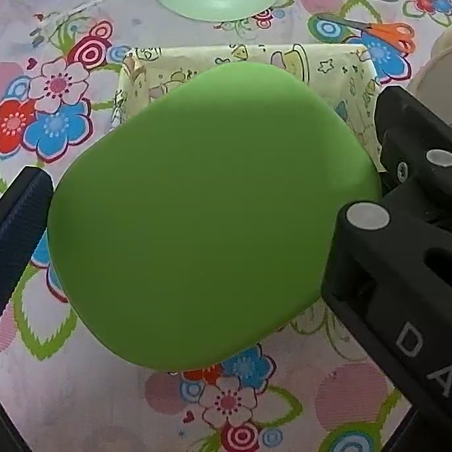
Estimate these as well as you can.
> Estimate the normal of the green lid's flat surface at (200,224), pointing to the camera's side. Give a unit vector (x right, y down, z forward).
(-0.07, -0.05, -1.00)
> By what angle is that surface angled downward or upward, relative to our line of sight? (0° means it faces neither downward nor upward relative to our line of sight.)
up by 3°
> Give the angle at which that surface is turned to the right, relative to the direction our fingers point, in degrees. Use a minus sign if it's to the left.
-10
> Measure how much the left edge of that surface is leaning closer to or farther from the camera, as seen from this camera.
farther by 8°
